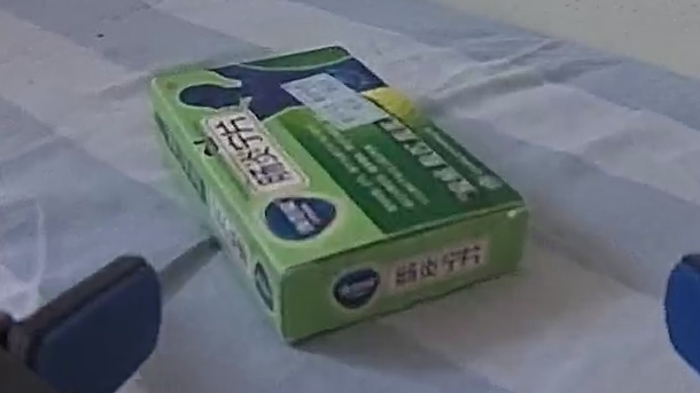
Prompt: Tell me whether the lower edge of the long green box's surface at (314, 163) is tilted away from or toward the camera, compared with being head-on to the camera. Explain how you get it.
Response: Normal (right, down, forward): [0.02, -0.83, -0.55]
Result: Toward.

